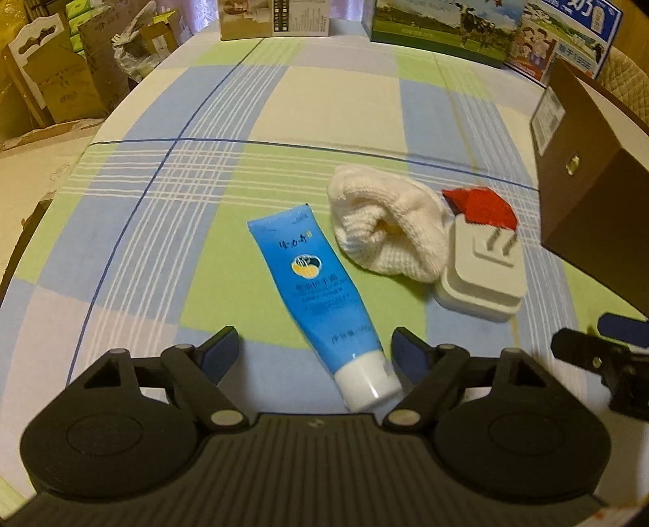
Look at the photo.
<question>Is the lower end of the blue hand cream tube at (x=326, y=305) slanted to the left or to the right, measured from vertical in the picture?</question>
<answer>To the right.</answer>
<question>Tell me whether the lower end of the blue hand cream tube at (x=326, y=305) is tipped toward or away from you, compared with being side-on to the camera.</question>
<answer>Toward me.</answer>
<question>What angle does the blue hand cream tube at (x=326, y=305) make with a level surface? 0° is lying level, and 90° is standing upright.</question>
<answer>8 degrees.</answer>
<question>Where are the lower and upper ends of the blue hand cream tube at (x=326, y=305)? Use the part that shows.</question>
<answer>(x=377, y=403) and (x=277, y=206)</answer>
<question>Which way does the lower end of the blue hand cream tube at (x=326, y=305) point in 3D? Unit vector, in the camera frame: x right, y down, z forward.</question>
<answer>(0.41, 0.74, -0.54)</answer>
